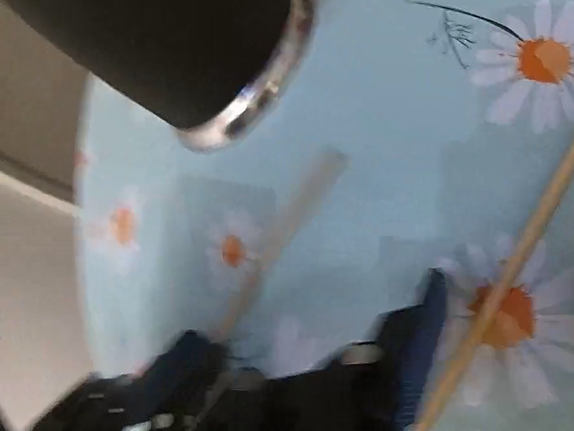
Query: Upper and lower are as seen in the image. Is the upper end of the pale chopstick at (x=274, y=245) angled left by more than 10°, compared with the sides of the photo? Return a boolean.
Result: false
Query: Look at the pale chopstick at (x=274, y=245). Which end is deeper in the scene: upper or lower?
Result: lower
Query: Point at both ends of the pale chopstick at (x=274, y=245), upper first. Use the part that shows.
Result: (x=338, y=150) and (x=220, y=344)
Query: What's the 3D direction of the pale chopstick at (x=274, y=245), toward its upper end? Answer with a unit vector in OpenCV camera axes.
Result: [0.56, -0.80, -0.23]
